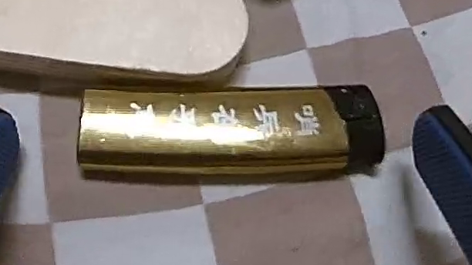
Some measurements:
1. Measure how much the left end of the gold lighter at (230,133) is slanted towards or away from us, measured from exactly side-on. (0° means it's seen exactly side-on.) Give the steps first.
Ends: left (77,135); right (383,120)
Axis, right to left (right, down, forward): [-0.99, 0.05, -0.15]
Result: 9 degrees towards
